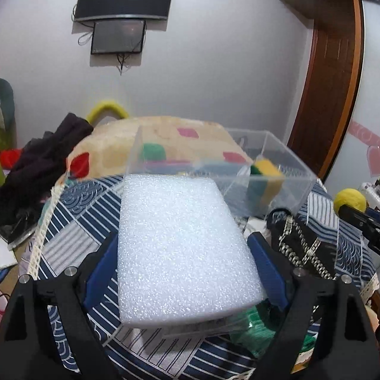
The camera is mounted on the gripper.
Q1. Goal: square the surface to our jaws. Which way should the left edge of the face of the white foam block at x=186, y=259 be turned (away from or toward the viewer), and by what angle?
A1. turn it away from the viewer by 6°

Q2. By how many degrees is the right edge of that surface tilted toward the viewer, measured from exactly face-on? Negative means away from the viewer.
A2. -8

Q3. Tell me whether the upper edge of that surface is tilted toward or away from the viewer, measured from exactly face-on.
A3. away

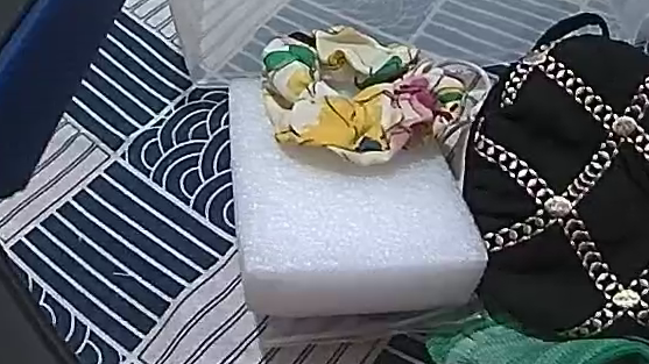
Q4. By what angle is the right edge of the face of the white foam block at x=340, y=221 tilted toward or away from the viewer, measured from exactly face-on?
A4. away by 5°

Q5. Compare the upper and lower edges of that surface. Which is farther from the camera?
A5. upper

